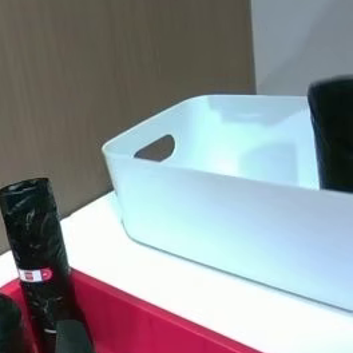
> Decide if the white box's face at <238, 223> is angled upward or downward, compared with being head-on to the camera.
down
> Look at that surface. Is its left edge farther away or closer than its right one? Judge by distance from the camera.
farther away
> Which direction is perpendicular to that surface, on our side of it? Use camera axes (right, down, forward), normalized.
x=-0.58, y=0.47, z=-0.67
